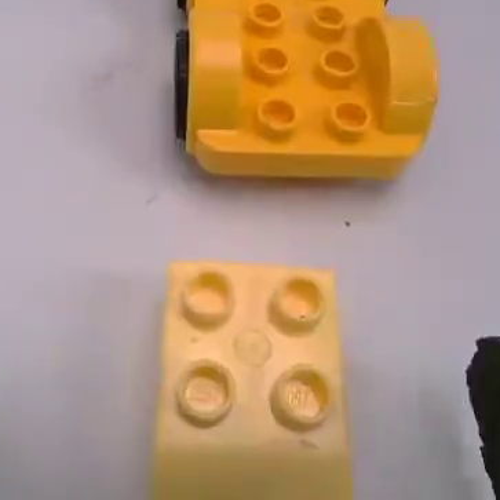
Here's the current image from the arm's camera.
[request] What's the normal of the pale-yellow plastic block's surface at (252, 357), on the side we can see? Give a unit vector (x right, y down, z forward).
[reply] [0.13, -0.35, -0.93]
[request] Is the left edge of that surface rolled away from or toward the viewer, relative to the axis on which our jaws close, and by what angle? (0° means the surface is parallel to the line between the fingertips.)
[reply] 4 degrees toward
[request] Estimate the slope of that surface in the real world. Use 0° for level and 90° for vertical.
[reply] 4 degrees
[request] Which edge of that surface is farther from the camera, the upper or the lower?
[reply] upper
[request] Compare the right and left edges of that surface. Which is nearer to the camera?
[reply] left
